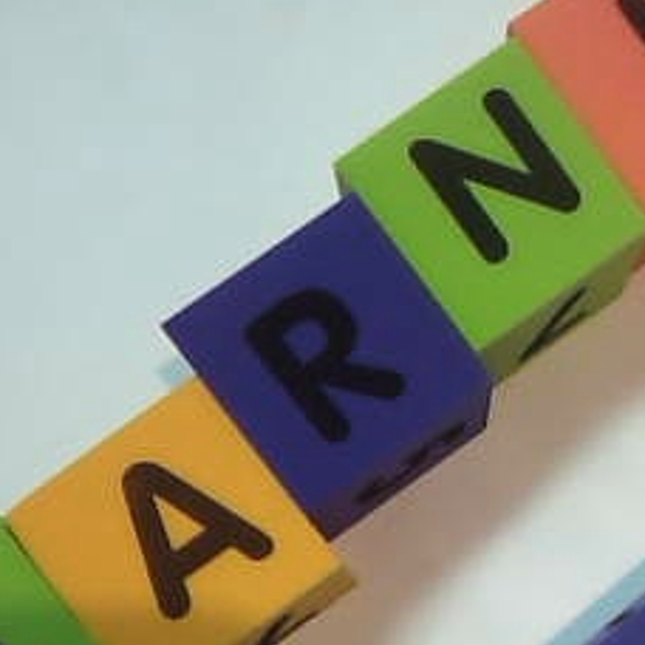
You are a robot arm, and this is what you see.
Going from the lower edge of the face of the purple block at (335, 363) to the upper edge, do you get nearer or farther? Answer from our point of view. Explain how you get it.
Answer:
Normal (right, down, forward): x=-0.08, y=-0.26, z=-0.96
Result: Farther.
